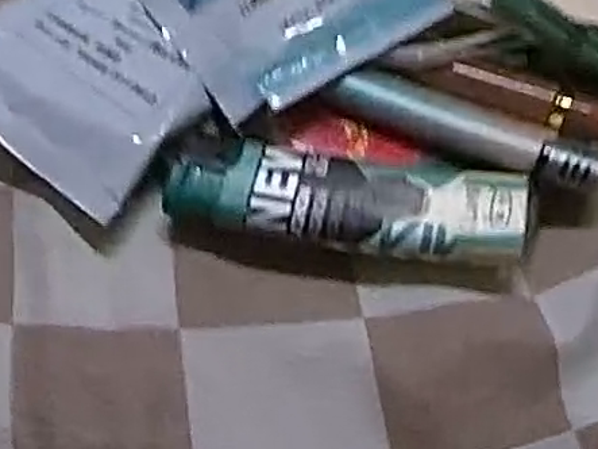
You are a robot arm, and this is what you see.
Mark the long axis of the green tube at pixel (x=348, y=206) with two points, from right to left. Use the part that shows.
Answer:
(x=528, y=231) and (x=170, y=165)
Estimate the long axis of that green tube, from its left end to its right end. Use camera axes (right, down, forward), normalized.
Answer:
[0.97, 0.23, -0.07]
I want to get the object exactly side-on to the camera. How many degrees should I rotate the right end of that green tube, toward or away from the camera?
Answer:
turn it away from the camera by 1 degree
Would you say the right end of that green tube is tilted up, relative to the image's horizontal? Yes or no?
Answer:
no
